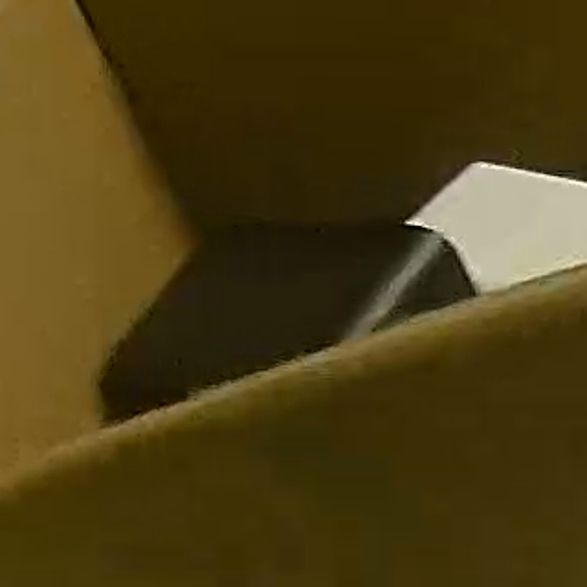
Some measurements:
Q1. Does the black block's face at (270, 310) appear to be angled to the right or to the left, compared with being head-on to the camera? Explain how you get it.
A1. Normal (right, down, forward): (-0.49, -0.68, -0.54)
Result: To the left

